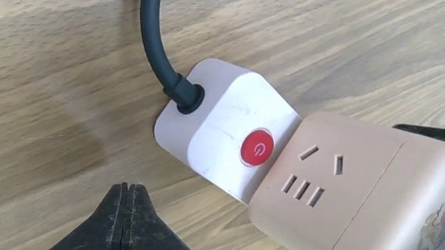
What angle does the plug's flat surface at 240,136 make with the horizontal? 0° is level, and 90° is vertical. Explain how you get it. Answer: Normal (right, down, forward): (0.52, 0.27, -0.81)
Up: (0.57, 0.39, -0.72)
Result: 9 degrees
